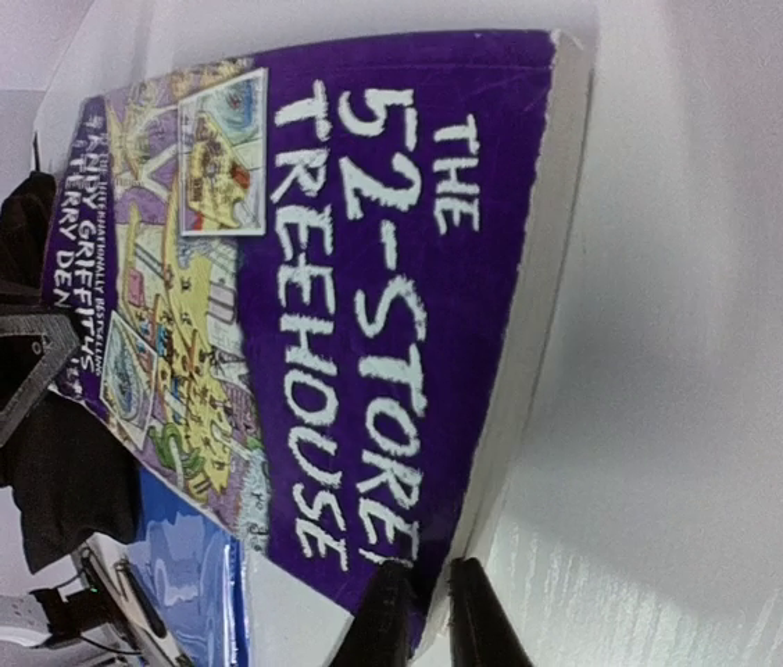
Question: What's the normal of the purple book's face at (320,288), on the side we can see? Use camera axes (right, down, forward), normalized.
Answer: (-0.57, 0.13, -0.81)

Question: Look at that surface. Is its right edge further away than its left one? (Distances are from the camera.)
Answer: No

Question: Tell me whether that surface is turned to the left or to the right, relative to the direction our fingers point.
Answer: To the left

